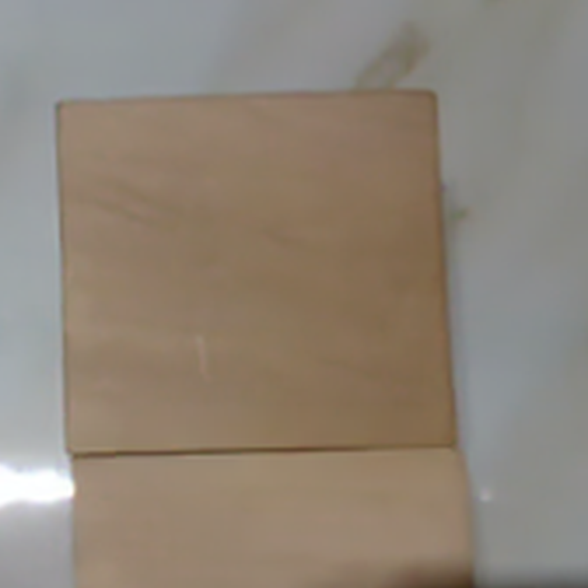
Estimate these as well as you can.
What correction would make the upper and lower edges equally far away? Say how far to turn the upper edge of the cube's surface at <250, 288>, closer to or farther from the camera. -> Turn it 9° closer to the camera.
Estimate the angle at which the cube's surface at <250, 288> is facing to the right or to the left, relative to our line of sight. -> 2° to the right.
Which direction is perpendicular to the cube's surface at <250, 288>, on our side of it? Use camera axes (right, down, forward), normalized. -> x=0.07, y=-0.15, z=-0.99
